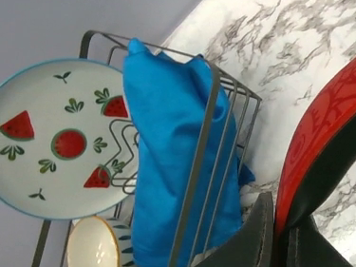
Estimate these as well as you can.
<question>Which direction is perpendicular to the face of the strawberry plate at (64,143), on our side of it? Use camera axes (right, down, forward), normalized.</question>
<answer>x=0.51, y=0.25, z=-0.82</answer>
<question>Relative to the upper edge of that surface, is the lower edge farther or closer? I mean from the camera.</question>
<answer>Farther.</answer>
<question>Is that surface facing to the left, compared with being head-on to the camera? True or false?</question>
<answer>False.</answer>
